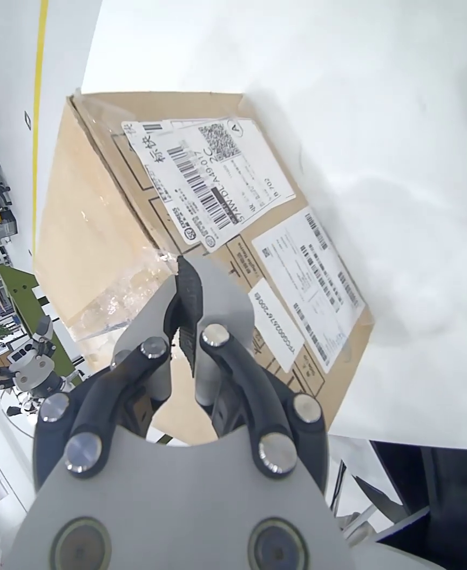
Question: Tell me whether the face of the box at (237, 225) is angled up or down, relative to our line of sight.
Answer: up

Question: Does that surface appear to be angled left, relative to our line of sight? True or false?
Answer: false

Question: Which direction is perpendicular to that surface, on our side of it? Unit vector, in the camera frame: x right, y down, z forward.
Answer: x=0.60, y=-0.27, z=-0.76

